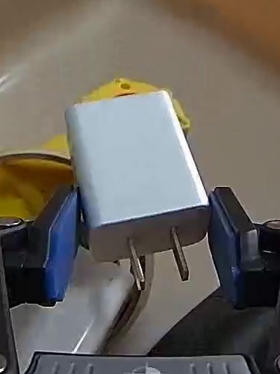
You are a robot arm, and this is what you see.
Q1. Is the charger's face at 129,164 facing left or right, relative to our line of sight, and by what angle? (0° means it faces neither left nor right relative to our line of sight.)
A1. 6 deg left.

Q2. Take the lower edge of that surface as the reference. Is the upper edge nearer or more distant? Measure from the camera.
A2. More distant.

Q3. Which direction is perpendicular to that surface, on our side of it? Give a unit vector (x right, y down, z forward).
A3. [-0.07, -0.56, -0.82]

